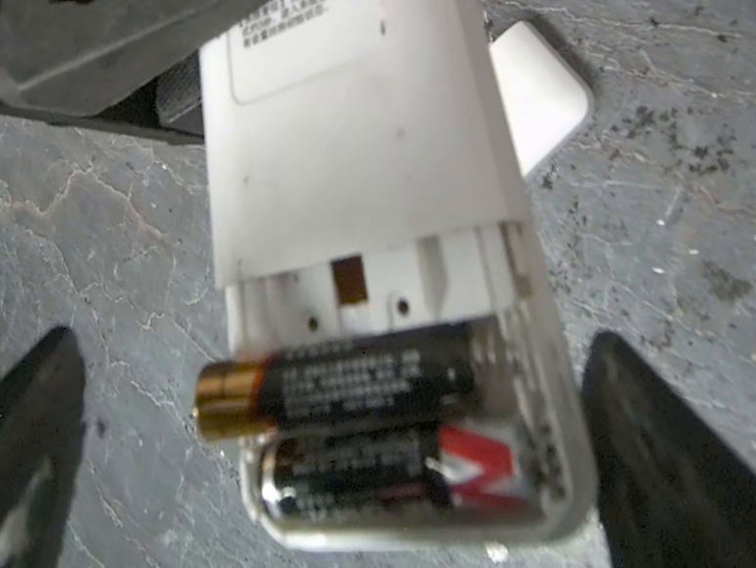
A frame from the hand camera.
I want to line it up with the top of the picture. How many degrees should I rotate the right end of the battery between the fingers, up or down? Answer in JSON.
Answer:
{"turn": "down", "degrees": 10}
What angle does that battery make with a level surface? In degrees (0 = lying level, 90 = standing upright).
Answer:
11 deg
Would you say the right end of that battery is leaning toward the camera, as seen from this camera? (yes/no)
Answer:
yes
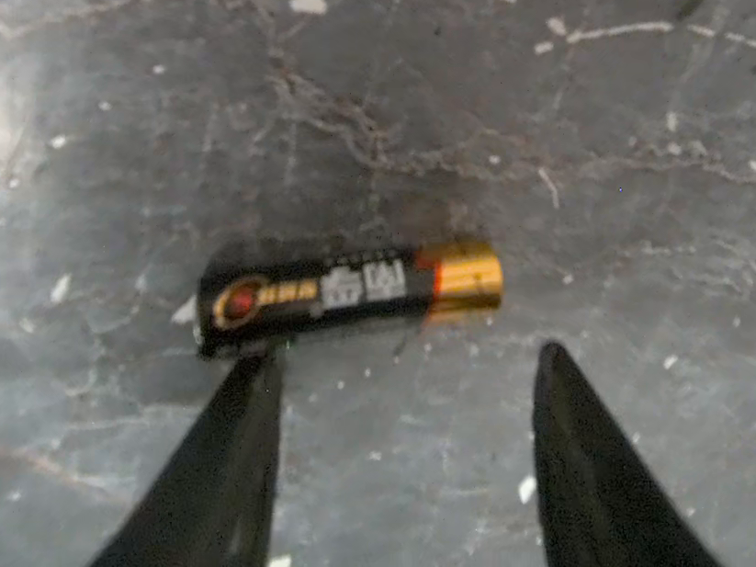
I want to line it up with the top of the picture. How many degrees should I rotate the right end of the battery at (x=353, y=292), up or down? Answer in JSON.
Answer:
{"turn": "down", "degrees": 9}
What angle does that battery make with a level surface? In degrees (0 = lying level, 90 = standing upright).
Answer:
2 deg
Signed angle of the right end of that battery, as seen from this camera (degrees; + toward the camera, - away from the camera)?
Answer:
-9
